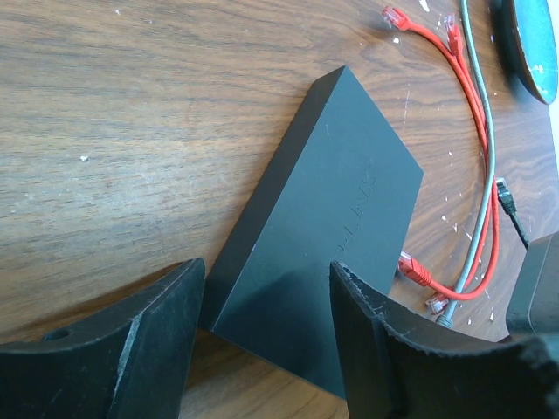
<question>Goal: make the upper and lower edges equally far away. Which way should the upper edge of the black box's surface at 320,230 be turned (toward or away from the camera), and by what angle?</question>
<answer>Turn it toward the camera by 4 deg.</answer>
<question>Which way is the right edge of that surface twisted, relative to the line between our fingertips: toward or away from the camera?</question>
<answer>Away.</answer>
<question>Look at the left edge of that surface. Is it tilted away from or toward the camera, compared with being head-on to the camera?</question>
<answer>Toward.</answer>
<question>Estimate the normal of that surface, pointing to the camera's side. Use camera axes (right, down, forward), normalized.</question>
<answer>(0.62, -0.09, -0.78)</answer>
